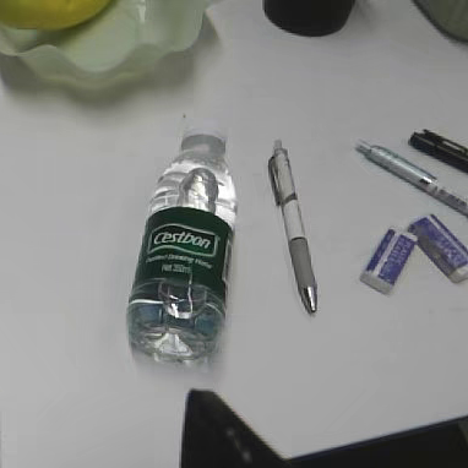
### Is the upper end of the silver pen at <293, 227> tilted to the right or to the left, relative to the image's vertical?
to the left

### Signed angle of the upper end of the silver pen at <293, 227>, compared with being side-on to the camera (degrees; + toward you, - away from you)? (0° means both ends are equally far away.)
-34

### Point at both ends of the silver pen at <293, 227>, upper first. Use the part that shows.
<272, 141> and <314, 313>

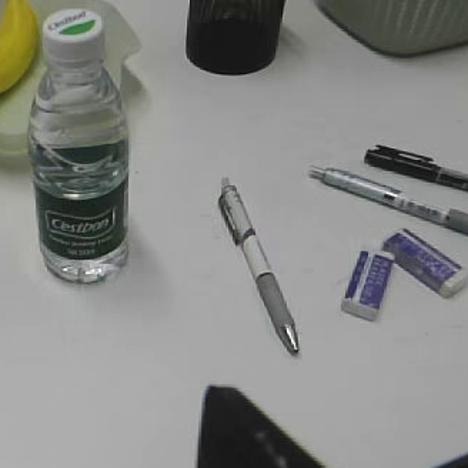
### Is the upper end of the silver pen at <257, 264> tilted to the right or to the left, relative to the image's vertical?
to the left

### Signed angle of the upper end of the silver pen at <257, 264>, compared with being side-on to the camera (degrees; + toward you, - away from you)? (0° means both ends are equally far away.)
-38

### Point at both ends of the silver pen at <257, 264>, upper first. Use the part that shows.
<220, 180> and <296, 352>

